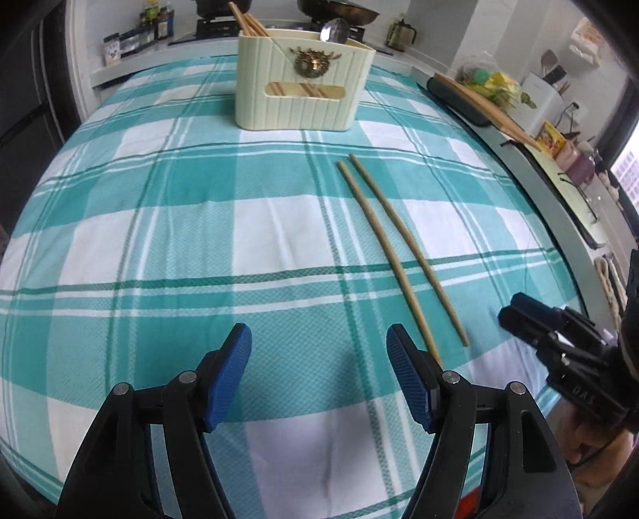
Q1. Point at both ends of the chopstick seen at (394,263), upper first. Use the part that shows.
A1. (339,160) and (440,369)

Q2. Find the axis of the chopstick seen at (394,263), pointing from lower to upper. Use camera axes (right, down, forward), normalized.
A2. x=-0.29, y=-0.83, z=0.47

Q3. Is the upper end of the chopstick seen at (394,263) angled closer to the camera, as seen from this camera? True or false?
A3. false

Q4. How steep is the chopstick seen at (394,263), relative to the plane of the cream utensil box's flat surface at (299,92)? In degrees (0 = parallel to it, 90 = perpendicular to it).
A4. 87°

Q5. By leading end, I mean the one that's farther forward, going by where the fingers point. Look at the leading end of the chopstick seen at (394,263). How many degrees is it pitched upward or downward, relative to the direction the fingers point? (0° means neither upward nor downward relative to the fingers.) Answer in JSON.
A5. {"direction": "up", "degrees": 46}

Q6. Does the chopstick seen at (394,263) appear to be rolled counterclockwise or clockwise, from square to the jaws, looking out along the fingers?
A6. CCW

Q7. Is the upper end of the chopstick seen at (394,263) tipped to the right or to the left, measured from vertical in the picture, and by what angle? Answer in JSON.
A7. {"direction": "left", "degrees": 26}

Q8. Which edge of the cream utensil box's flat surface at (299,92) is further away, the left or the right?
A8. the right edge

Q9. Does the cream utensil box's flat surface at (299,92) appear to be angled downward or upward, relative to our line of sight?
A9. down

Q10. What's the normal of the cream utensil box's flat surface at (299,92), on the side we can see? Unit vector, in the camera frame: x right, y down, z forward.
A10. x=0.24, y=0.85, z=-0.47

